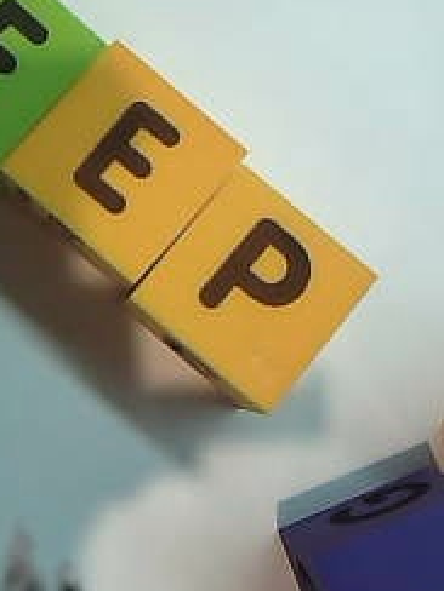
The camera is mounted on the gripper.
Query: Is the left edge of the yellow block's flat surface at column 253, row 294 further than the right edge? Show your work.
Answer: Normal (right, down, forward): (0.15, -0.07, -0.99)
Result: no
